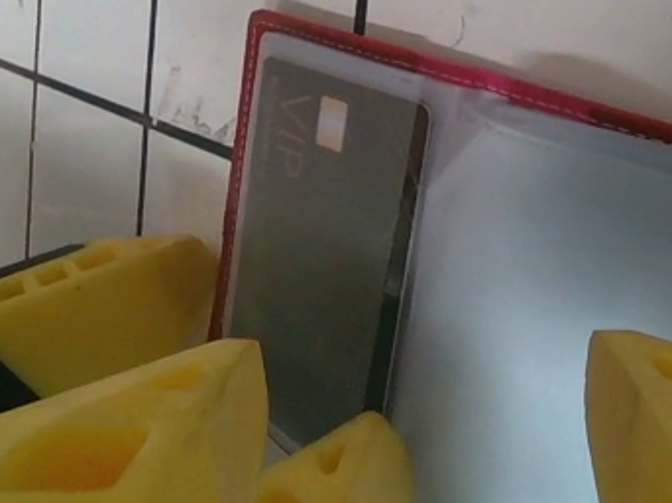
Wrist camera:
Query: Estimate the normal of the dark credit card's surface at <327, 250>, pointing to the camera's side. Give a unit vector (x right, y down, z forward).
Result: (-0.75, 0.15, -0.64)
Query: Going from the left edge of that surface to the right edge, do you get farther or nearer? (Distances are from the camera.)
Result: nearer
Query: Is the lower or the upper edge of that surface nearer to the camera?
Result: the upper edge
